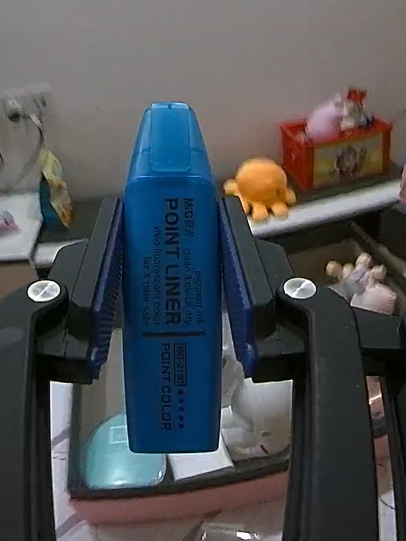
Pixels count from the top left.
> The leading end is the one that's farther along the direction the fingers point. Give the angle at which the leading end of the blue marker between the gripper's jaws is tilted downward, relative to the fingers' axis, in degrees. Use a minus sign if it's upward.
-46
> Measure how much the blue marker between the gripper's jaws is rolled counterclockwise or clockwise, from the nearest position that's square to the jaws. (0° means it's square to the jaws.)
1° counterclockwise.
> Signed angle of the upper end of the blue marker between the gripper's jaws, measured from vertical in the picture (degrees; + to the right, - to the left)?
-1
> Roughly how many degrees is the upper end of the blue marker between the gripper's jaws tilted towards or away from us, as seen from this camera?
5° away from us.
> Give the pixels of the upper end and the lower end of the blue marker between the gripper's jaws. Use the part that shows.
(166, 102) and (173, 452)
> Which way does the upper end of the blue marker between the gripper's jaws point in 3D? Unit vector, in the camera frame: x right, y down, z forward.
[-0.04, -1.00, 0.09]
